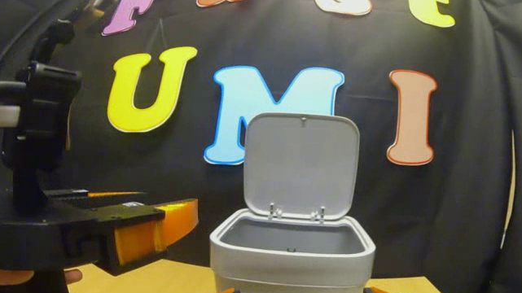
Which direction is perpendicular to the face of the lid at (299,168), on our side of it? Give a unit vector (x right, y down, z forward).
(-0.14, 0.07, -0.99)
